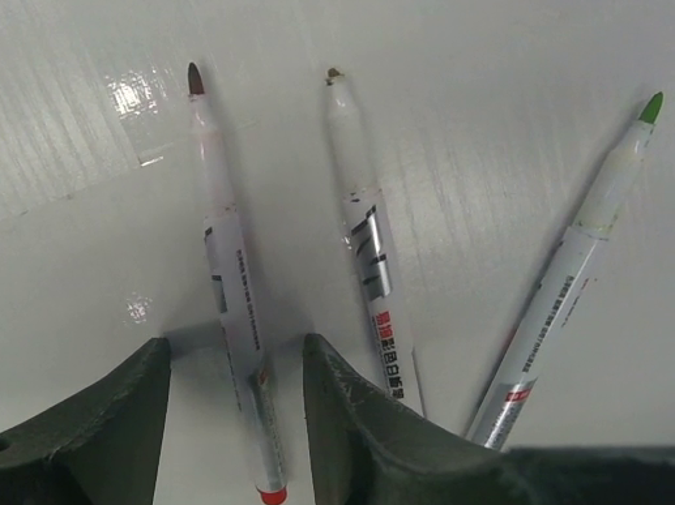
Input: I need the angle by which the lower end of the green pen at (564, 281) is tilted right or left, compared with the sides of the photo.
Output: left by 27 degrees
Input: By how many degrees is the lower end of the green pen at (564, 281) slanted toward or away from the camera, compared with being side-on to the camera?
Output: away by 14 degrees
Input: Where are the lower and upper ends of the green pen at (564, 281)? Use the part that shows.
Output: (481, 446) and (658, 92)
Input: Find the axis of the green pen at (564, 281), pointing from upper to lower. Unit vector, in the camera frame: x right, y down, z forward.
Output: (-0.28, 0.91, 0.30)
